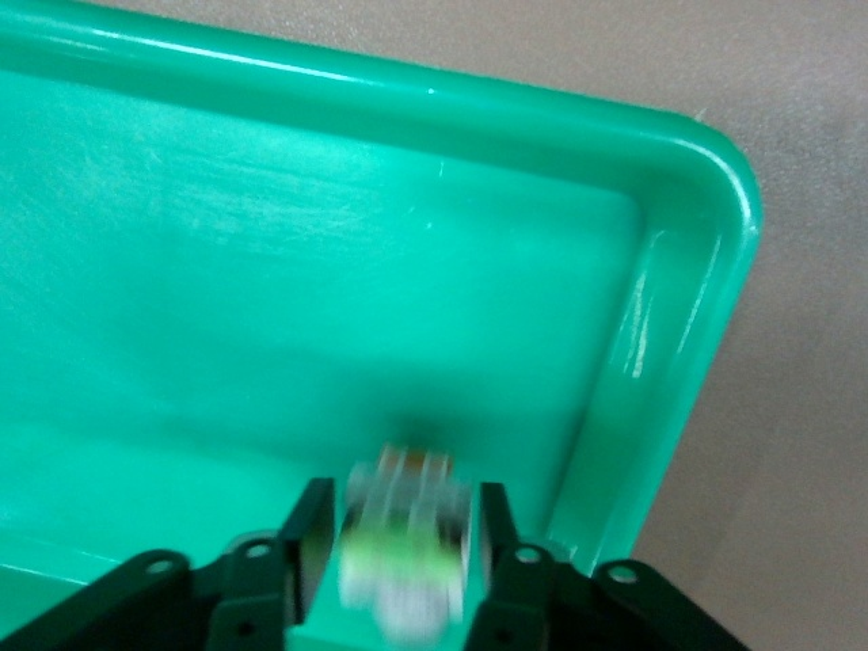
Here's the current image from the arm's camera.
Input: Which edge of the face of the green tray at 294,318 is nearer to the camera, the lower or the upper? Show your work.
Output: Normal (right, down, forward): x=-0.11, y=0.36, z=-0.93
Result: the upper edge
